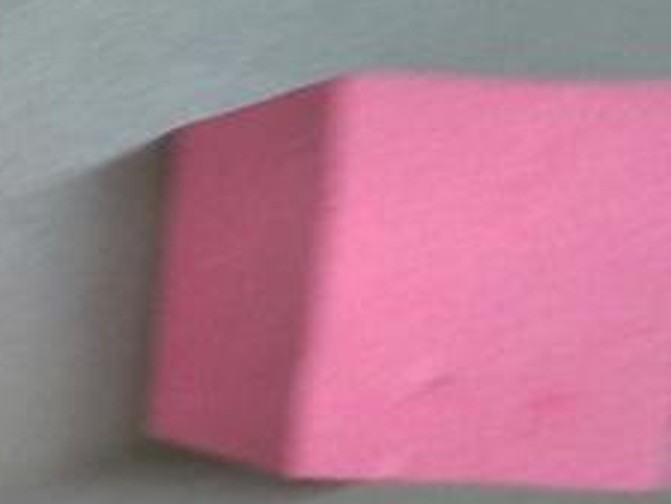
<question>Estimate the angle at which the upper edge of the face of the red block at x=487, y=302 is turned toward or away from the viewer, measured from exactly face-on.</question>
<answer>3 deg toward the viewer</answer>
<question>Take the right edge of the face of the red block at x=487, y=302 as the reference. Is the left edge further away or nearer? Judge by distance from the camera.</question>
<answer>nearer</answer>
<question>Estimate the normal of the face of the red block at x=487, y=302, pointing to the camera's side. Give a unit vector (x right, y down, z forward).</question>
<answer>(0.44, 0.00, -0.90)</answer>
